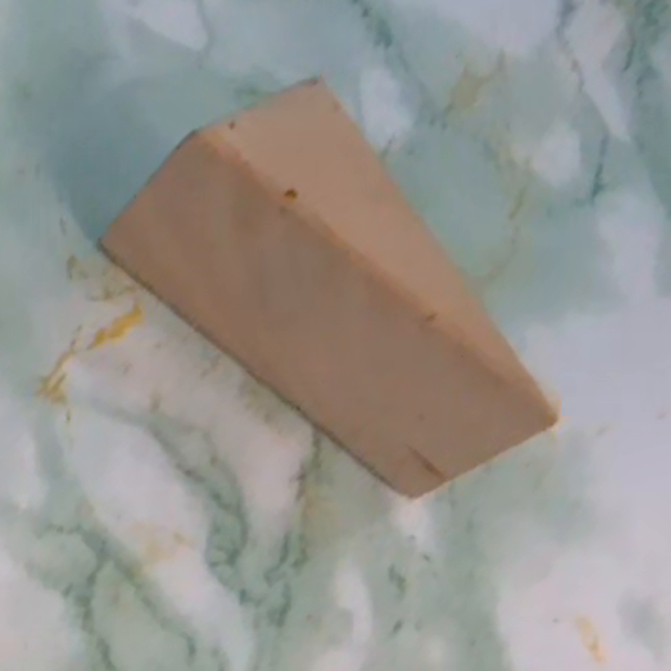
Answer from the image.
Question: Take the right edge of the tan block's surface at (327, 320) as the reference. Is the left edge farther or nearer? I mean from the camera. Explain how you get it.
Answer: Normal (right, down, forward): (-0.27, 0.59, -0.76)
Result: farther

